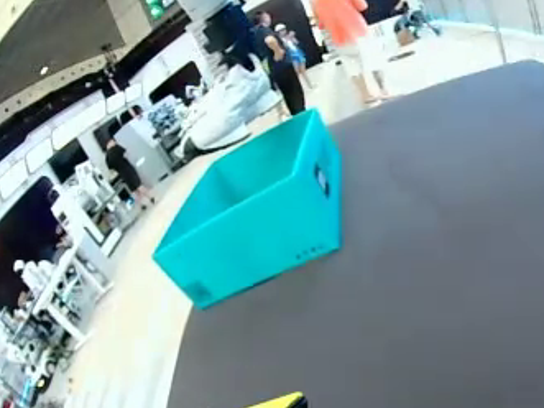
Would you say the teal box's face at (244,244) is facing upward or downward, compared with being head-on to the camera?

downward

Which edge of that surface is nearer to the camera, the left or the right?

the right edge

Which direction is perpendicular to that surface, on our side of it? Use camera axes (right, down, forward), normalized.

[-0.12, 0.53, -0.84]

